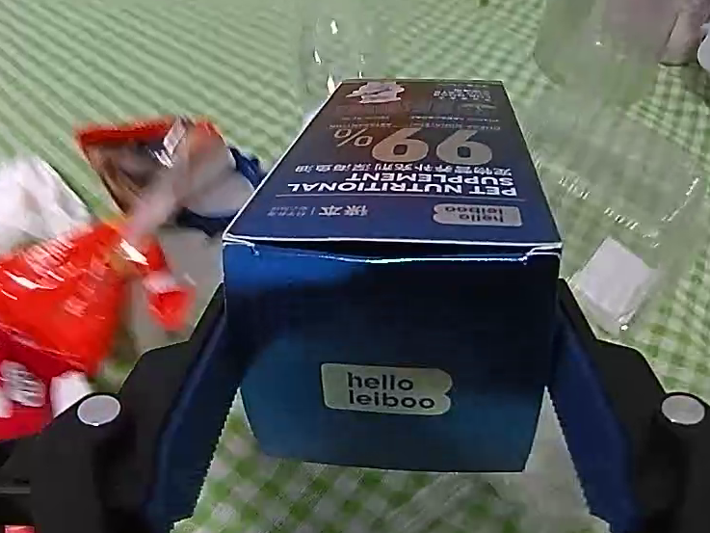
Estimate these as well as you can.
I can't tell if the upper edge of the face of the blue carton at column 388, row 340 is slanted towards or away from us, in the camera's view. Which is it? Towards us.
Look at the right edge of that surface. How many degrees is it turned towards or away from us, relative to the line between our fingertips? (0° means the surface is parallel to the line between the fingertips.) Towards us by 4 deg.
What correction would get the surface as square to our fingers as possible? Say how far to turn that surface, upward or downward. Turn it upward by 4 deg.
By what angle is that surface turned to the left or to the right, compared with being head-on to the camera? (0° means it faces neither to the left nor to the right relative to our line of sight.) To the left by 4 deg.
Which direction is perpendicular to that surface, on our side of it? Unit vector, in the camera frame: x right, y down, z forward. [-0.11, 0.51, -0.85]
